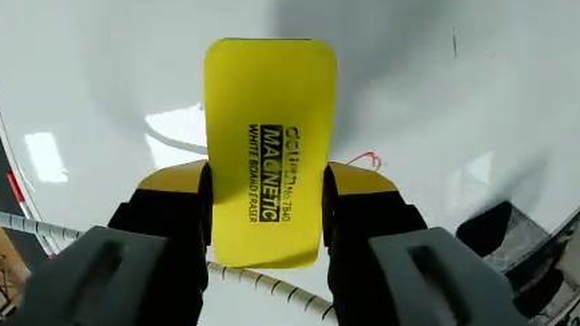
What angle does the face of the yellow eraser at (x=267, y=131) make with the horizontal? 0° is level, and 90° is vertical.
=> 7 degrees
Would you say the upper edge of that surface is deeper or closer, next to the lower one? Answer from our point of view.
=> closer
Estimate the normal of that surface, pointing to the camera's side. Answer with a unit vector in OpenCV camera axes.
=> x=0.06, y=0.33, z=-0.94
